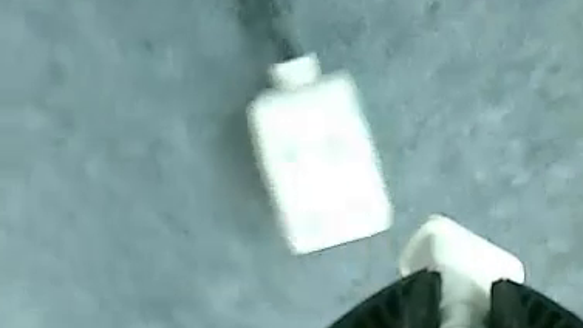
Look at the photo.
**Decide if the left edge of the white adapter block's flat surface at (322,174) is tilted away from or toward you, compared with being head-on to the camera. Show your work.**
Normal (right, down, forward): (-0.18, 0.16, -0.97)
Result: Away

